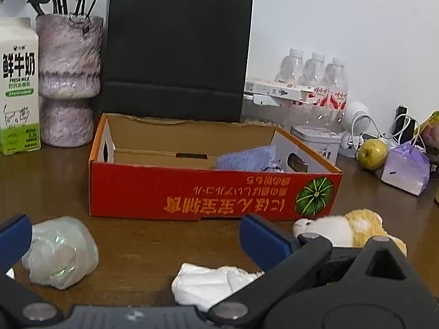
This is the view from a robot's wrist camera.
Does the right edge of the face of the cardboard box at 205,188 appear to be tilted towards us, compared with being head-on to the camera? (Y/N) N
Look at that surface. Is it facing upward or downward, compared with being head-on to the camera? down
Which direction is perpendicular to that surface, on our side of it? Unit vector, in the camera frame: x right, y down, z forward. x=0.25, y=0.42, z=-0.87
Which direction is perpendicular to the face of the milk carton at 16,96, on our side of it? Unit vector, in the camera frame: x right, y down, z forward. x=0.79, y=0.32, z=-0.52
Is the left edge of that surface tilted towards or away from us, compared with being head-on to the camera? towards
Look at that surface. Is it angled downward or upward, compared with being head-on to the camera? down
